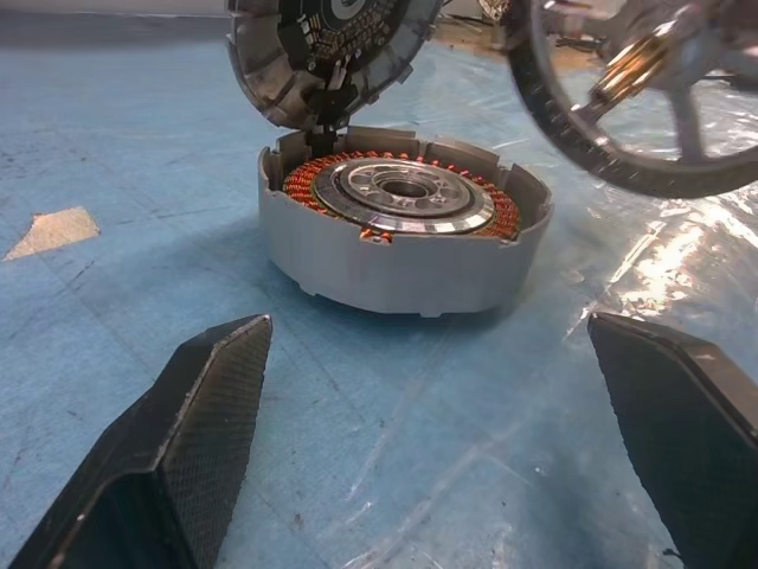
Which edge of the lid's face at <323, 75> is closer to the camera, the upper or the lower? upper
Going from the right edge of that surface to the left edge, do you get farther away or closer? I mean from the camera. closer
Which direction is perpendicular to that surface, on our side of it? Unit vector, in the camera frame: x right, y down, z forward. [0.74, 0.52, -0.44]
